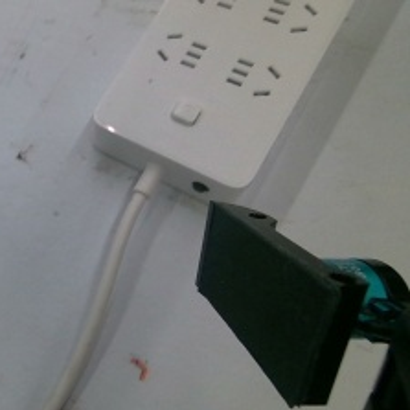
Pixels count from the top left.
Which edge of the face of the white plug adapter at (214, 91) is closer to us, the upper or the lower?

The lower edge

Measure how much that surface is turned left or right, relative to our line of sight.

14 degrees right

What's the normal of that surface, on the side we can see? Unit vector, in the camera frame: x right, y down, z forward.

x=0.22, y=-0.33, z=-0.92

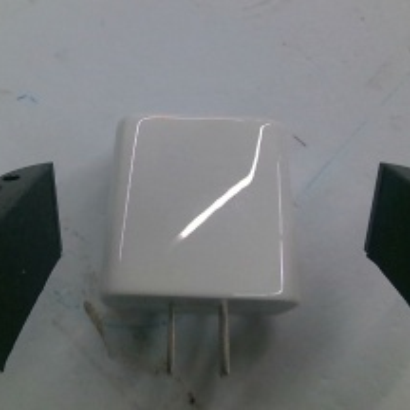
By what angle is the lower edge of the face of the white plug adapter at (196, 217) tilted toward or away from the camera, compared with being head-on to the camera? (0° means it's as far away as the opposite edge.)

20 degrees toward the camera

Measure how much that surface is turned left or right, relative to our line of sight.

4 degrees right

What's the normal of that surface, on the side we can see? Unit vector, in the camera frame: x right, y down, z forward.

x=0.09, y=-0.37, z=-0.92

